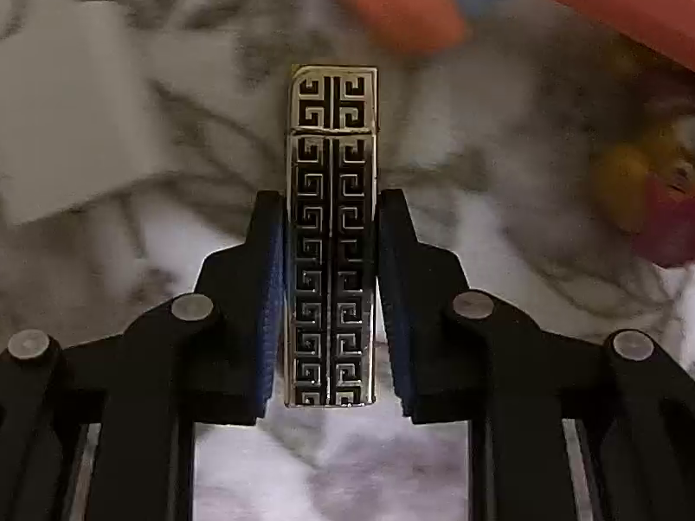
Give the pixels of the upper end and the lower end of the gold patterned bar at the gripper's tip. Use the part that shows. (x=333, y=66) and (x=328, y=406)
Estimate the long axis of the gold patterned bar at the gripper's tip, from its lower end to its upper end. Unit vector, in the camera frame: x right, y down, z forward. x=0.01, y=-0.99, z=-0.13
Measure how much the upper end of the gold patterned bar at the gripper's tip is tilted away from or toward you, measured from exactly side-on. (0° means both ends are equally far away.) 6° toward.
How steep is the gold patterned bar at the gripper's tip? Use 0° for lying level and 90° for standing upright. 1°.
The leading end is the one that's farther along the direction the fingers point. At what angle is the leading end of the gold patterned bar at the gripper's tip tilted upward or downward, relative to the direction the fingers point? 62° up.
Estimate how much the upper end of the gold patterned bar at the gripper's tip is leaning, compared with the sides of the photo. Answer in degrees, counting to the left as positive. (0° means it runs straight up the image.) -1
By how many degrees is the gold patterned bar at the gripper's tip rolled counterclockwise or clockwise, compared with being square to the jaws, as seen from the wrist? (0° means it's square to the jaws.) 1° CW.
